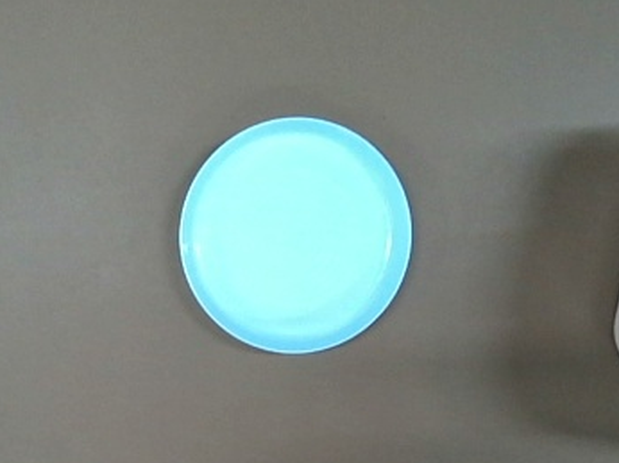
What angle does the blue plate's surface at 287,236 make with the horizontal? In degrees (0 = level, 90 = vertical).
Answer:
1 deg
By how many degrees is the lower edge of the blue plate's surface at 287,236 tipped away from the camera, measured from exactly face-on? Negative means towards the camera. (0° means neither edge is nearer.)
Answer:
-3
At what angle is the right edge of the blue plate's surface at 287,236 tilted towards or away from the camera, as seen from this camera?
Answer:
away from the camera by 4 deg
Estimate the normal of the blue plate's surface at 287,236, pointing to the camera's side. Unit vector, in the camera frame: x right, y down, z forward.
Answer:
(0.10, -0.06, -0.99)
